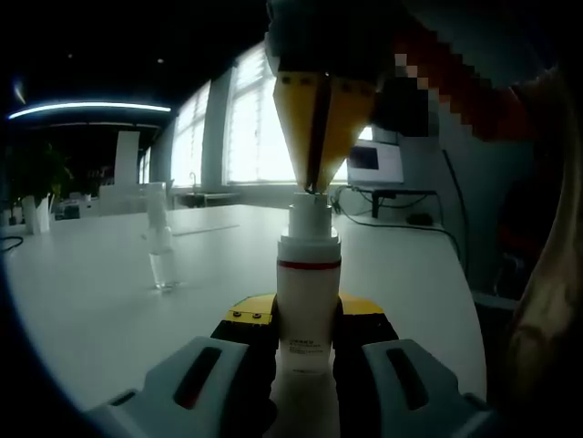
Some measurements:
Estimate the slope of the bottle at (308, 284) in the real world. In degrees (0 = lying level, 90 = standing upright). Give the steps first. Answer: Ends: lower (302, 373); upper (311, 193)
Axis, upper to lower (right, down, forward): (-0.03, 1.00, 0.06)
Up: (-0.02, -0.99, -0.14)
Result: 85 deg
